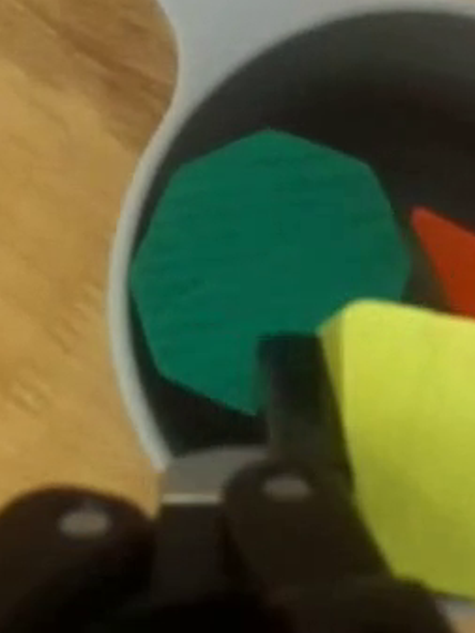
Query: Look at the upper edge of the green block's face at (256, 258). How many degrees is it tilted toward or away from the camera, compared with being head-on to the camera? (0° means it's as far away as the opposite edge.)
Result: 5 degrees away
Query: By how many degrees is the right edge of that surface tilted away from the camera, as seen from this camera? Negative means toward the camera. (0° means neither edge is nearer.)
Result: -2
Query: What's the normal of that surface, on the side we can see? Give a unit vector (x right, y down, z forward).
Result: [-0.05, -0.05, -1.00]
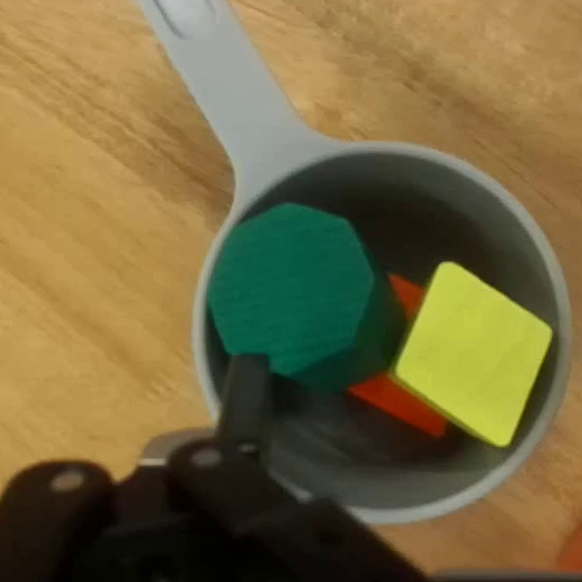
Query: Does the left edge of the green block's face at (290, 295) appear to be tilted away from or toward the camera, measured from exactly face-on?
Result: Away
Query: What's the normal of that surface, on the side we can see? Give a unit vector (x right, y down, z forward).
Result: [-0.31, -0.17, -0.94]
